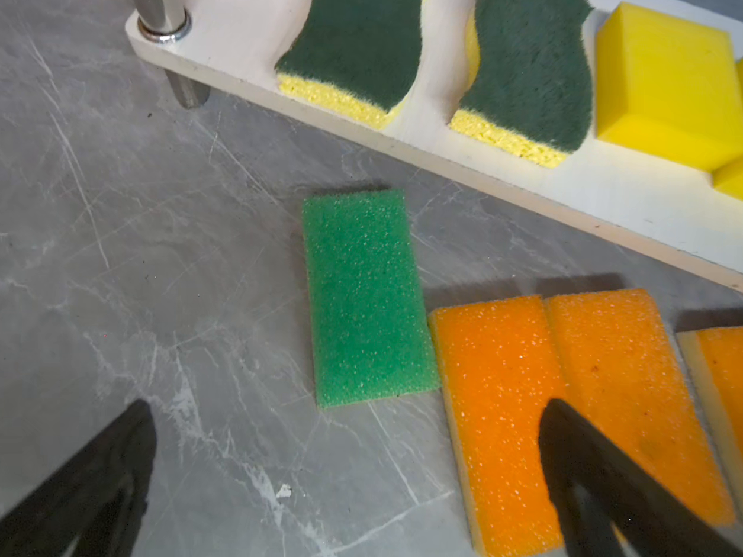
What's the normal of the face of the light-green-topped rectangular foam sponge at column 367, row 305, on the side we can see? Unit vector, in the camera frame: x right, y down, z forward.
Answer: (0.17, -0.23, -0.96)
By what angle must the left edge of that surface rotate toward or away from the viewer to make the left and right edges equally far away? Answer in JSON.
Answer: {"turn": "away", "degrees": 9}
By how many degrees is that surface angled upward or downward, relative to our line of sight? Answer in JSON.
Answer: {"direction": "up", "degrees": 10}
